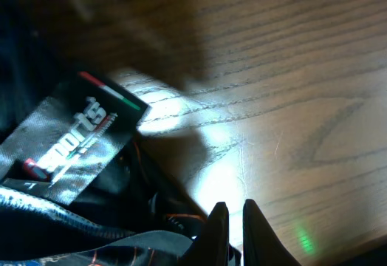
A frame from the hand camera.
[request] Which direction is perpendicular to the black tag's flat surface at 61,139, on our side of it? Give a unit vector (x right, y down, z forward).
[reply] x=0.24, y=0.34, z=-0.91
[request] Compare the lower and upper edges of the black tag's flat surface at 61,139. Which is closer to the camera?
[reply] the upper edge
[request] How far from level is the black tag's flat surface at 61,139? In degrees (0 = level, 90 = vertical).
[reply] 12°
